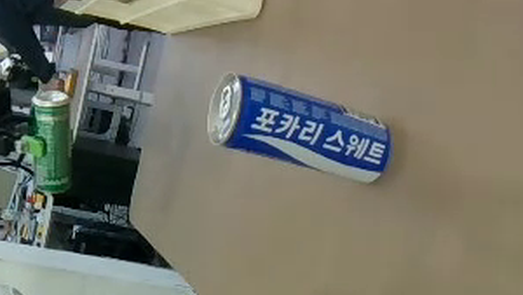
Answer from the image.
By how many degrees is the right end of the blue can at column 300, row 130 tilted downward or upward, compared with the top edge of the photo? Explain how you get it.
Ends: right column 389, row 158; left column 210, row 106
Result: 16° down

